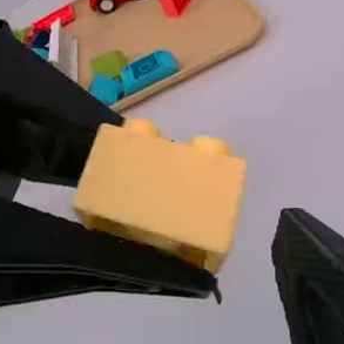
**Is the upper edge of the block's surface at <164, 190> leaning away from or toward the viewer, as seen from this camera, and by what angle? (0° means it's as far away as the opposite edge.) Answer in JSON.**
{"direction": "away", "degrees": 17}

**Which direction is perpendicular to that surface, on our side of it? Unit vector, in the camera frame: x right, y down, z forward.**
(-0.03, -0.32, -0.95)

